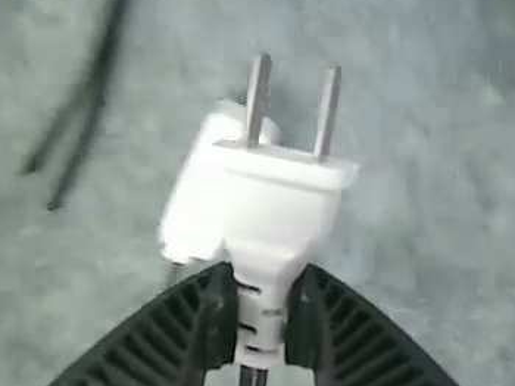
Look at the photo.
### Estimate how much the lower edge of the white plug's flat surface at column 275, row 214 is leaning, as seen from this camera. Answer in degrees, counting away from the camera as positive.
20

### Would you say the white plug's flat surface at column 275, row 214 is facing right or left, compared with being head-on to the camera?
Left.

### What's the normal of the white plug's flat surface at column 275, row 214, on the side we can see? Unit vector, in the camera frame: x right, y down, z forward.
(-0.21, 0.31, -0.93)

